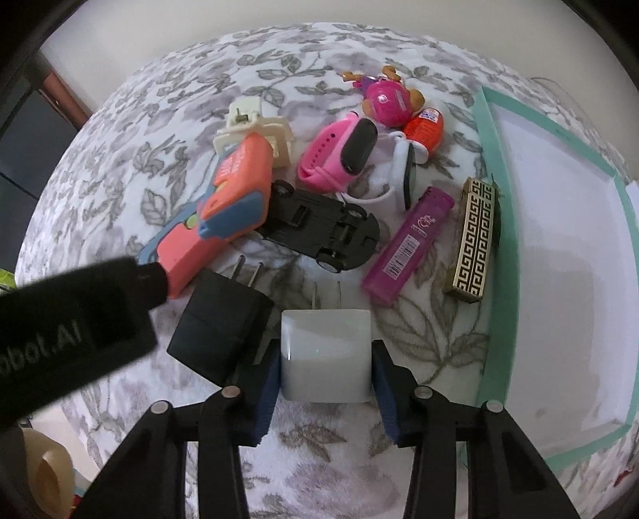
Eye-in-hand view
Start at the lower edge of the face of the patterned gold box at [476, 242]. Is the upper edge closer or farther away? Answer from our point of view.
Farther away.
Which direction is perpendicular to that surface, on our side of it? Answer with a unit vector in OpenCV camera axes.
[-0.13, -0.32, -0.94]
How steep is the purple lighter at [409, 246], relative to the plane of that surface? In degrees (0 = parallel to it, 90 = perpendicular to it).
0°.
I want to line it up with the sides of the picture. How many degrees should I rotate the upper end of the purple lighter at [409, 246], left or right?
Turn it left by 32°.
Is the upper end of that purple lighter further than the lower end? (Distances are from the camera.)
Yes.
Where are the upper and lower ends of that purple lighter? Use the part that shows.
[442, 190] and [374, 300]
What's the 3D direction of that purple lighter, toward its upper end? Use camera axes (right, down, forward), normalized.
[0.59, -0.79, 0.19]
